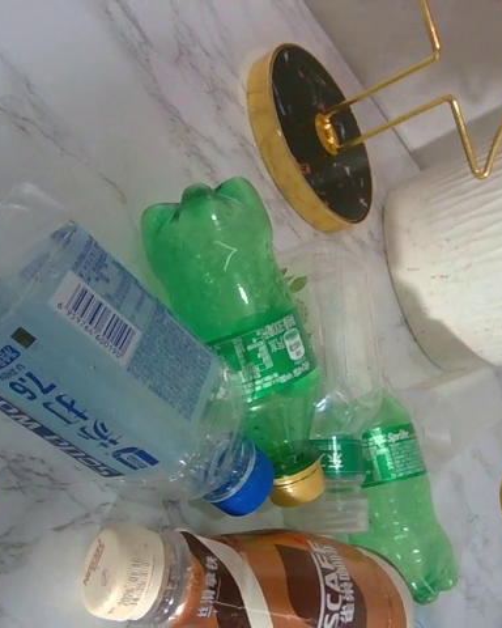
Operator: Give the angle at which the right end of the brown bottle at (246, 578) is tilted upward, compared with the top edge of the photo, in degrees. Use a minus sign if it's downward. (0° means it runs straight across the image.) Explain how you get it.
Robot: Ends: right (410, 580); left (83, 574)
Result: -1
